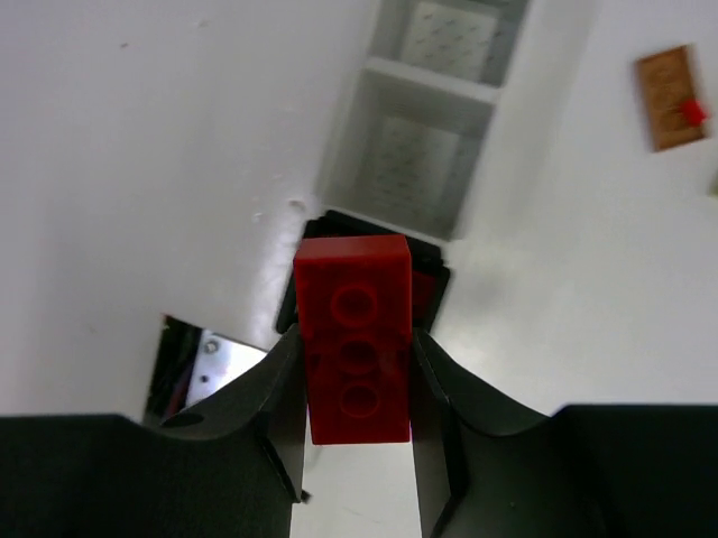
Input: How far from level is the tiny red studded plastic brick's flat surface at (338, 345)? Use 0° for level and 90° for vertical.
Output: 15 deg
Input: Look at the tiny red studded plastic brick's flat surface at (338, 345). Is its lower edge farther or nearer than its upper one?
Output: farther
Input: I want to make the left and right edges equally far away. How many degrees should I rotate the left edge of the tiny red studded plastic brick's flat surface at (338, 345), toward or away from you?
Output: turn it toward me by 3 deg
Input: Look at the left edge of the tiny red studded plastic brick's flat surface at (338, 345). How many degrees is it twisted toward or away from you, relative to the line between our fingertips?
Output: 0 deg
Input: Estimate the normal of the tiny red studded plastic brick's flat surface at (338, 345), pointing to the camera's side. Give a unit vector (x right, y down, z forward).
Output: (-0.01, 0.31, -0.95)
